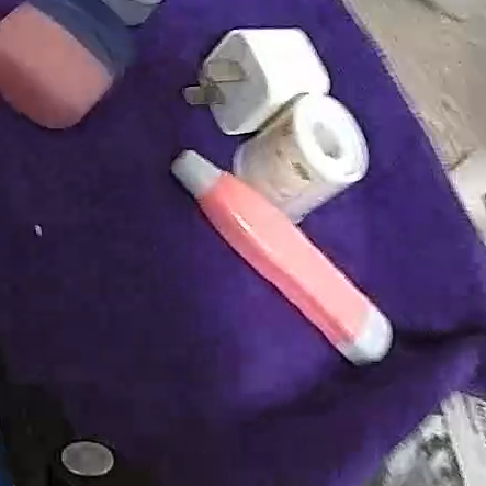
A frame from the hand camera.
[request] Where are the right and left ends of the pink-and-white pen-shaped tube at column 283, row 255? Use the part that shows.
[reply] column 382, row 357 and column 178, row 157
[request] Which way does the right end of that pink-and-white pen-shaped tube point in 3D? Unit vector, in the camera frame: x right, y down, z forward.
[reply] (0.72, 0.64, 0.26)
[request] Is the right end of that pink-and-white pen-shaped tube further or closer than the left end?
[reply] further
